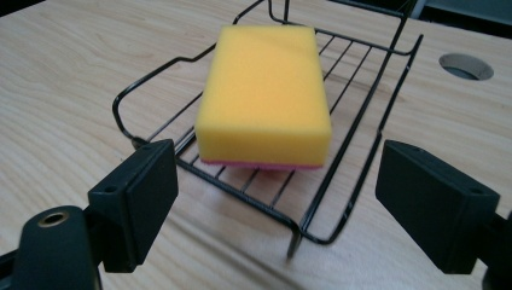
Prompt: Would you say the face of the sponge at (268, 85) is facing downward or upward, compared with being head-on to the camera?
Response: Up.

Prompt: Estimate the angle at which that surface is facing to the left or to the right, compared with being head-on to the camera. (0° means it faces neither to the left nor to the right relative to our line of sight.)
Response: Right by 3°.

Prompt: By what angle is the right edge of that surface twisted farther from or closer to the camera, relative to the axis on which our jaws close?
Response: Closer by 1°.

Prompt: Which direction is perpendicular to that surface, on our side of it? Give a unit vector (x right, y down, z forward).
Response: (0.00, -0.63, -0.78)

